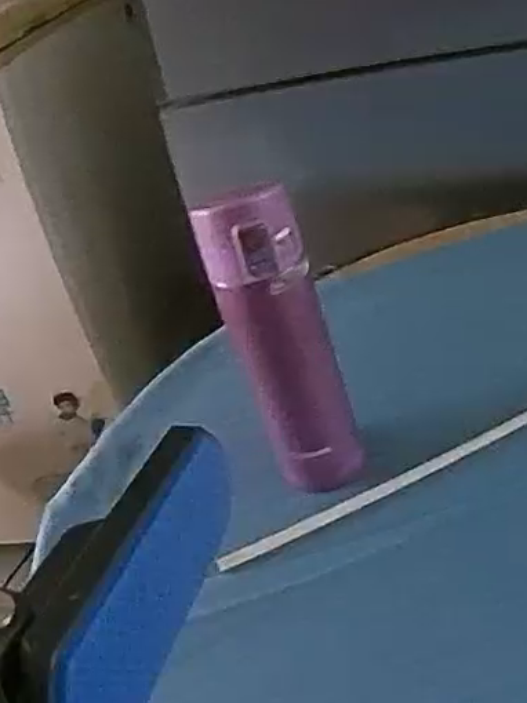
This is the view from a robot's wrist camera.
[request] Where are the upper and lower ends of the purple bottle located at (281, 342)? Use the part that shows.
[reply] (230, 193) and (338, 489)
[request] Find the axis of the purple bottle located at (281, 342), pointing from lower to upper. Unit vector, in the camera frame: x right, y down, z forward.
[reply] (-0.30, -0.79, -0.54)
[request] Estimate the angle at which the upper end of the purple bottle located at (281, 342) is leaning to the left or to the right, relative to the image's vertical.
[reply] left by 20 degrees
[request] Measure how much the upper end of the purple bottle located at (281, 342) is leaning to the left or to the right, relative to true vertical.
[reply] left by 2 degrees
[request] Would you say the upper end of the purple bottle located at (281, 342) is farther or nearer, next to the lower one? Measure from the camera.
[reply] nearer
